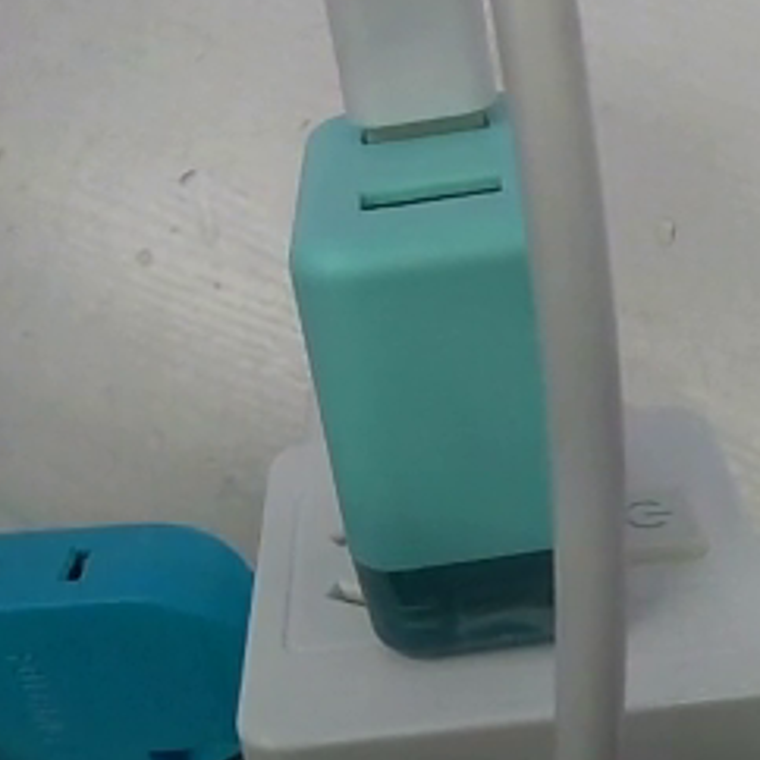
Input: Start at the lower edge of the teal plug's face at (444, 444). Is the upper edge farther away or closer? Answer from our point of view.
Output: closer
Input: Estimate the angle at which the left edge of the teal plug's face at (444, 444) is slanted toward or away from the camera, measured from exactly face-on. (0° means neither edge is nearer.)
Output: 0 degrees
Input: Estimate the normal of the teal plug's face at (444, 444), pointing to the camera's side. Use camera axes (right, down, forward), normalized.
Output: x=-0.04, y=0.45, z=-0.89
